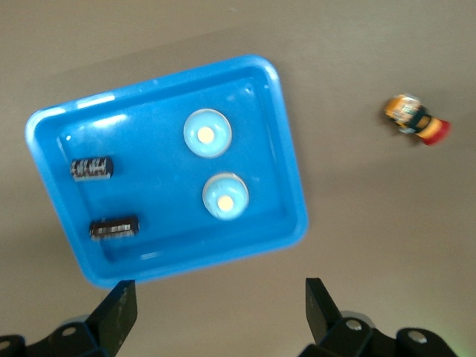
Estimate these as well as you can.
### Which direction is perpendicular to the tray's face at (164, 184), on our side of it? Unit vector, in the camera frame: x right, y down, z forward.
(0.03, 0.24, -0.97)

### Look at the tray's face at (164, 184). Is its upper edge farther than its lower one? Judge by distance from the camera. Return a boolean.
false

